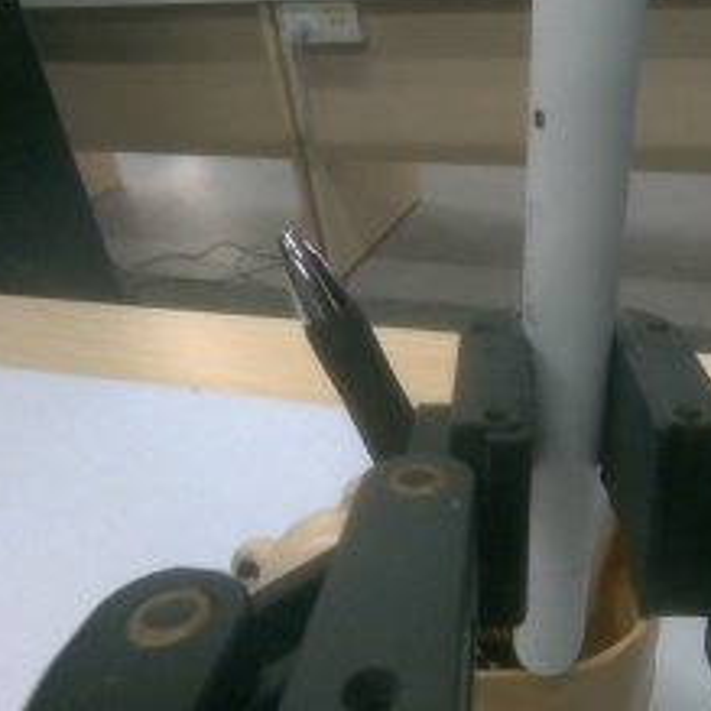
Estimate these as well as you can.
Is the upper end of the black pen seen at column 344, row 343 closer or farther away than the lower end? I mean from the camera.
Closer.
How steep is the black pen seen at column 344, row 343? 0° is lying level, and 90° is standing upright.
65 deg.
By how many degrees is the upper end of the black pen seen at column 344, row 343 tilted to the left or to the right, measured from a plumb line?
Left by 16 deg.
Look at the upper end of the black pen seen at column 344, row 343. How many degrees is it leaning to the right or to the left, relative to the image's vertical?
Left by 28 deg.
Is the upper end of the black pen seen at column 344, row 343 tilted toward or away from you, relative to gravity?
Away.
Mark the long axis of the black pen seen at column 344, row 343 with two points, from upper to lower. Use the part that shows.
column 285, row 233 and column 403, row 451
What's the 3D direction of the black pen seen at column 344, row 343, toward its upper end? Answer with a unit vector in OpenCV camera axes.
[-0.46, -0.86, -0.22]
